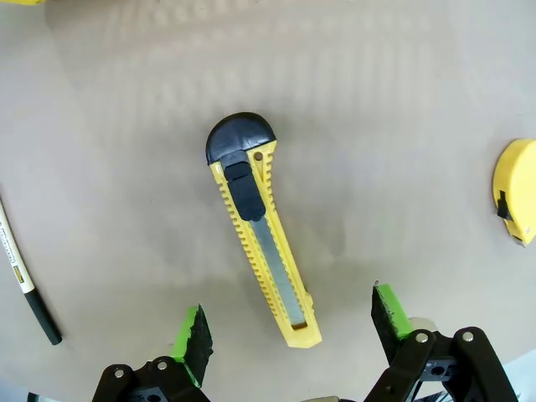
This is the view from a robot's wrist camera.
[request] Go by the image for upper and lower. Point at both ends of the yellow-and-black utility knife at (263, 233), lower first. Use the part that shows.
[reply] (305, 348) and (222, 117)
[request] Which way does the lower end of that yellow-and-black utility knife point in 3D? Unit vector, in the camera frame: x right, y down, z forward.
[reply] [0.31, 0.91, 0.26]
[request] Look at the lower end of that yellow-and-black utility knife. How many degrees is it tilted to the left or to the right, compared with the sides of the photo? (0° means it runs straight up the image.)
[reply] 20 degrees right
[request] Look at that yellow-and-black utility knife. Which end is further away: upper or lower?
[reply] lower
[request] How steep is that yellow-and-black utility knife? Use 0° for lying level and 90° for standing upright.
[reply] 3 degrees
